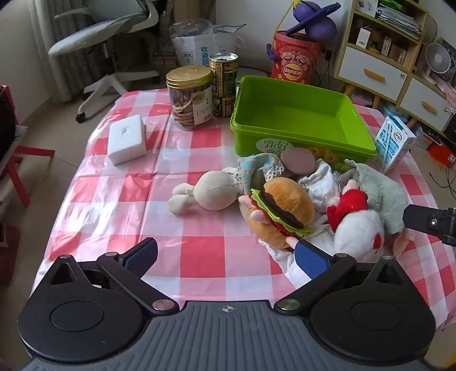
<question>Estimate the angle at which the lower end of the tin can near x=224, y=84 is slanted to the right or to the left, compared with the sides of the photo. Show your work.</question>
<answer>Ends: lower x=224, y=117; upper x=225, y=52
Result: Left by 1 degree</answer>
